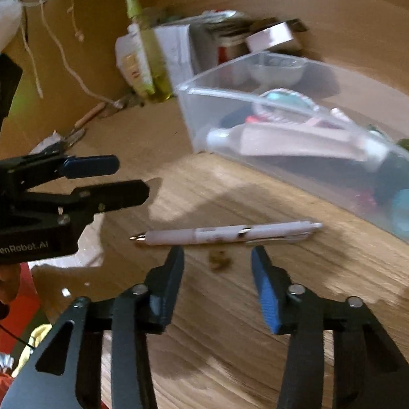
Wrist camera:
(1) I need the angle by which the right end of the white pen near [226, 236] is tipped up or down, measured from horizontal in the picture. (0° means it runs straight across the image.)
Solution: Up by 3°
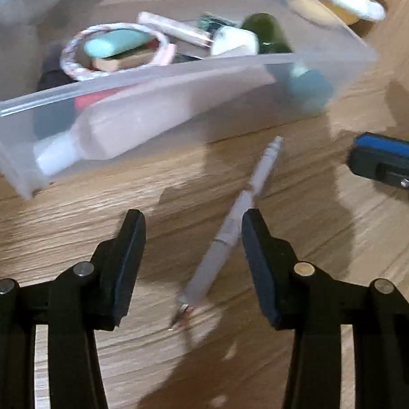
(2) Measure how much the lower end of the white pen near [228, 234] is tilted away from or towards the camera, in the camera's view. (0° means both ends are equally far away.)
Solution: Towards the camera by 28°
